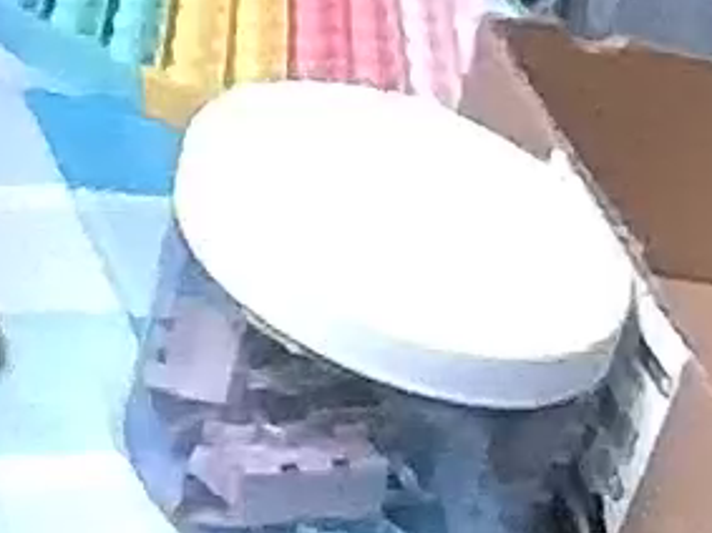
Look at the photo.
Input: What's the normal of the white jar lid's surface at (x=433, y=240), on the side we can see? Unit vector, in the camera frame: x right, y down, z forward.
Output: x=0.28, y=-0.81, z=-0.51
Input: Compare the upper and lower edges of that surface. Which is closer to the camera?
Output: lower
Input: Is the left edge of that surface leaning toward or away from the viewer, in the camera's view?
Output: toward
